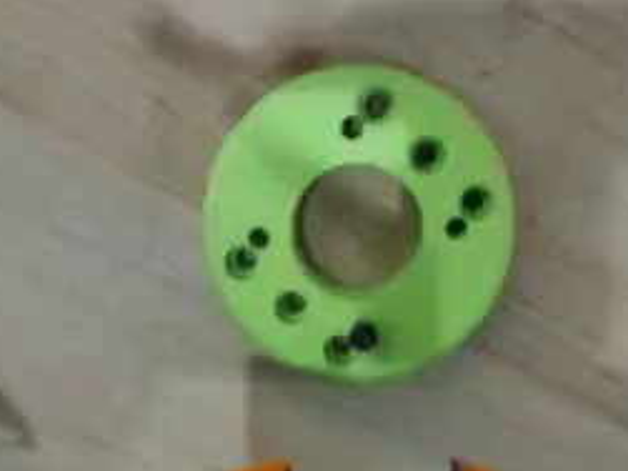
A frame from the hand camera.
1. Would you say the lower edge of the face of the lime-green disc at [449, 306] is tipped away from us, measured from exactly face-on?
yep
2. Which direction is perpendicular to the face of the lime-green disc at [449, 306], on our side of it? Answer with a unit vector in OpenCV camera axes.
(-0.04, 0.16, -0.99)
